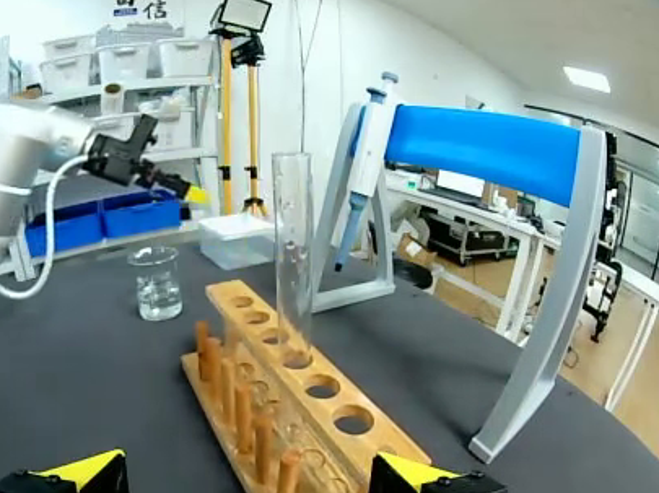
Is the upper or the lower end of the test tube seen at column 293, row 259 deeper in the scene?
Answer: the lower end
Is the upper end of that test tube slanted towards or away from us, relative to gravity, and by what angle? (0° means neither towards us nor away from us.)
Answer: 2 deg towards us
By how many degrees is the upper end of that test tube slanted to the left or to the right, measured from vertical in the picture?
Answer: 1 deg to the left
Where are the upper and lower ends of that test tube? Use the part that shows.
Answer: column 291, row 153 and column 293, row 366
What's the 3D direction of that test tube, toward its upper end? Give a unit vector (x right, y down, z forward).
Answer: x=0.04, y=-0.94, z=-0.33
